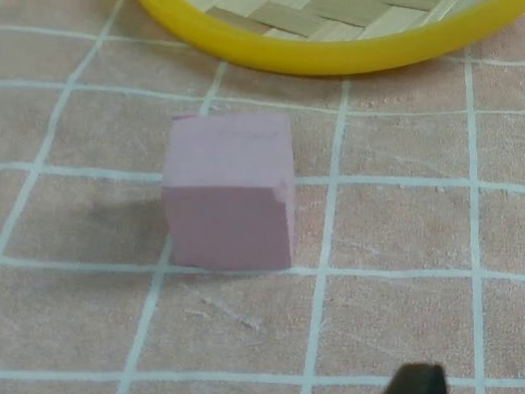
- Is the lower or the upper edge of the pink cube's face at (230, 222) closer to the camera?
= the upper edge
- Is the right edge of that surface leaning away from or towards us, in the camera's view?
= towards us
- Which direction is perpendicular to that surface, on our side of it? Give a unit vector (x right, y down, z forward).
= x=-0.11, y=0.68, z=-0.73
